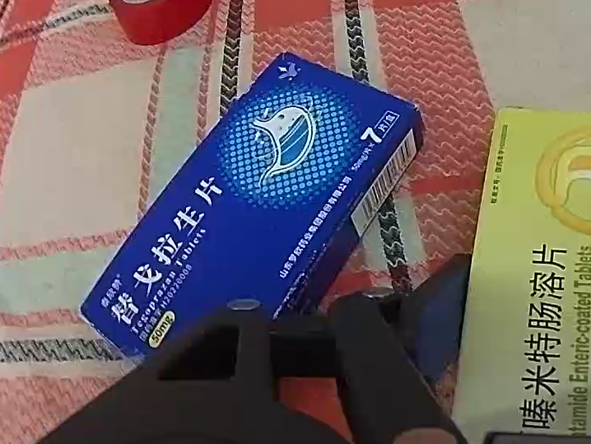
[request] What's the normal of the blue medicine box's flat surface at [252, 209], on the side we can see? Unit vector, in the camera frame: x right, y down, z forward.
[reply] (-0.27, -0.49, -0.83)
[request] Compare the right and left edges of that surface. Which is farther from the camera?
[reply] left
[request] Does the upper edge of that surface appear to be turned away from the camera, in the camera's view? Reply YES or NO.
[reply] YES
